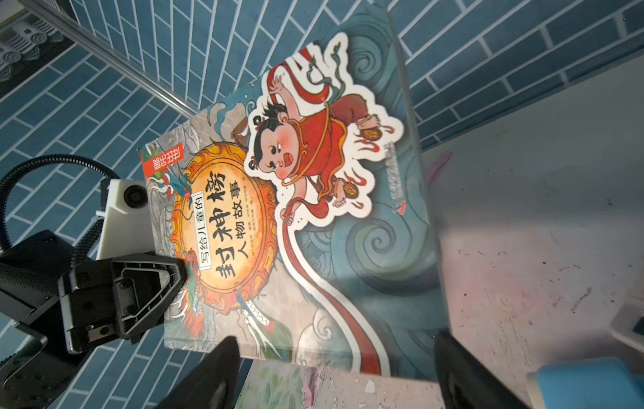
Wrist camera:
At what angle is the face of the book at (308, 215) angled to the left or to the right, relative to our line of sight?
Left by 36°.

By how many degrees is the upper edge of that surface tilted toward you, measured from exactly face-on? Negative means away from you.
-2

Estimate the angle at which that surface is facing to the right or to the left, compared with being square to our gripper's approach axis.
Left by 34°.

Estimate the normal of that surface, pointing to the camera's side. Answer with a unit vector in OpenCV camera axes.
[-0.54, -0.06, -0.84]

